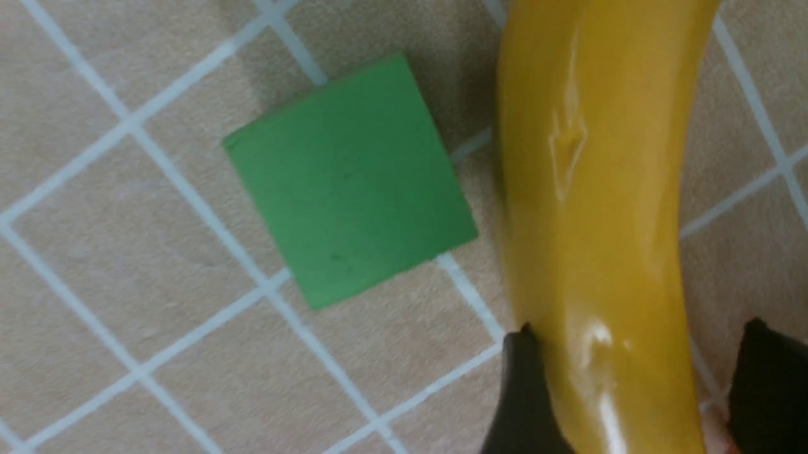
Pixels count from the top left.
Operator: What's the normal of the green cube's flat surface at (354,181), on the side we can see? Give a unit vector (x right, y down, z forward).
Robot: [0.05, 0.21, -0.98]
